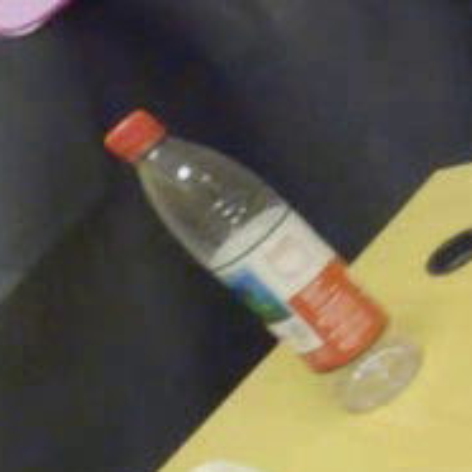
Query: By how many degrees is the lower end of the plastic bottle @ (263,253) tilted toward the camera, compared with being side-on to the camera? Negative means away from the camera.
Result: -3
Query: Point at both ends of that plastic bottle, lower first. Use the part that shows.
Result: (390,397) and (119,122)
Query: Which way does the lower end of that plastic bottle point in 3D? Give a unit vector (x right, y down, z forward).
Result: x=0.65, y=0.76, z=0.02
